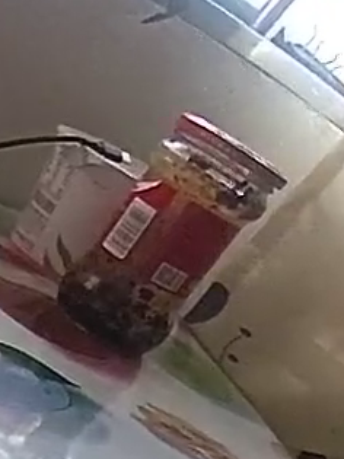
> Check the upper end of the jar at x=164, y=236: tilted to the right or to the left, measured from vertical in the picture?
To the right
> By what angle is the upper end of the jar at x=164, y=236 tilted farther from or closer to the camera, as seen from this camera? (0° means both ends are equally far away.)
Closer to the camera by 7°
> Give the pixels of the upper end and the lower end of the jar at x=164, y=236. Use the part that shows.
x=229, y=135 and x=100, y=340
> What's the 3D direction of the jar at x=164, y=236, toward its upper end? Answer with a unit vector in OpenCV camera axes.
x=0.50, y=-0.86, z=-0.11
